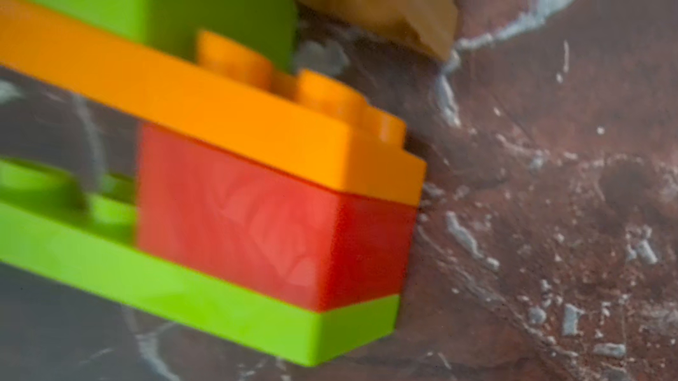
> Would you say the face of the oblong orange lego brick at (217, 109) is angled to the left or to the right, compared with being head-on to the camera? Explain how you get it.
Normal (right, down, forward): [-0.51, -0.04, -0.86]
Result: to the left
